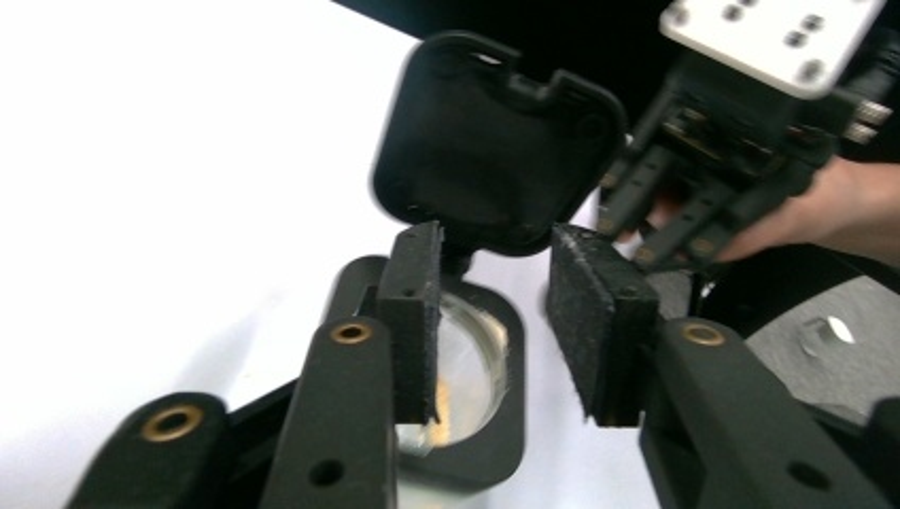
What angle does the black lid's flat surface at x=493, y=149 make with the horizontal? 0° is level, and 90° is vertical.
81 deg
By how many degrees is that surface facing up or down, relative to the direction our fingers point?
Down by 21 deg
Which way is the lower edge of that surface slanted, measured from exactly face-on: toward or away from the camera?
Away from the camera
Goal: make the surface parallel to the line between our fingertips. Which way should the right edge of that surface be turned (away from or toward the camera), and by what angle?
Turn it away from the camera by 11 deg
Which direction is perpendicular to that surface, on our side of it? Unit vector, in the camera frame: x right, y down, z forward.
[-0.19, 0.61, -0.77]
